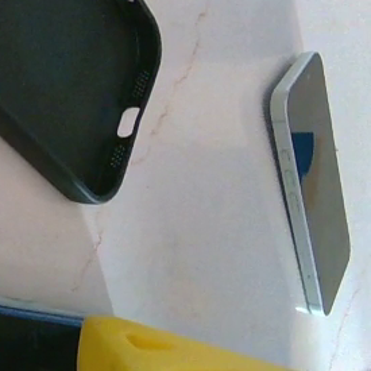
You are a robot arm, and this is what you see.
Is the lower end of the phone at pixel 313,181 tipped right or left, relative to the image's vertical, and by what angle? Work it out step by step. Ends: lower 332,315; upper 295,54
Result: right by 8°
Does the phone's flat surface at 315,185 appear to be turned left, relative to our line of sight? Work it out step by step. Normal (right, down, forward): x=0.90, y=0.04, z=-0.42
Result: no
